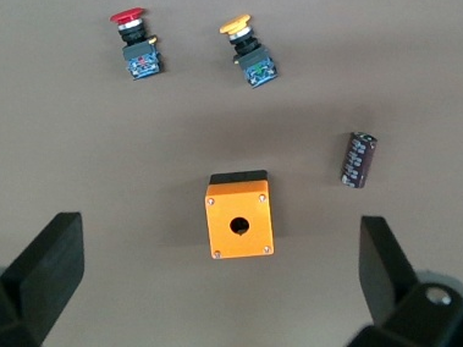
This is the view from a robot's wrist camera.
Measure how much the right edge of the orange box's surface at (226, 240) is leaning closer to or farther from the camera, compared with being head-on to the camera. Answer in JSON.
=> {"direction": "closer", "degrees": 6}
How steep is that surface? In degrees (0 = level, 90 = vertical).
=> 1 degree
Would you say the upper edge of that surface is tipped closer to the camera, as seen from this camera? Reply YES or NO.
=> YES
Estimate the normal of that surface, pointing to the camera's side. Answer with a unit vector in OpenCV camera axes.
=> [-0.08, 0.39, -0.92]
